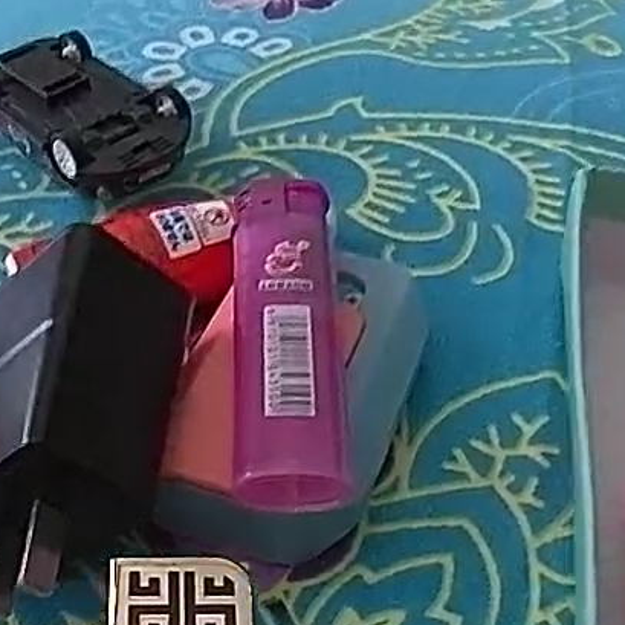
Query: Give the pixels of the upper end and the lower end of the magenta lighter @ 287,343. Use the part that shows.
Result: 279,179 and 293,509
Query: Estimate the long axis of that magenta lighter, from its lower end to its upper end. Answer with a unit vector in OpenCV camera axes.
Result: x=-0.04, y=-0.69, z=0.72
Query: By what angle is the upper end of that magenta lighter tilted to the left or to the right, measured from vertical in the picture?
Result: To the left by 3 degrees
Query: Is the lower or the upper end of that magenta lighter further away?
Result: The upper end
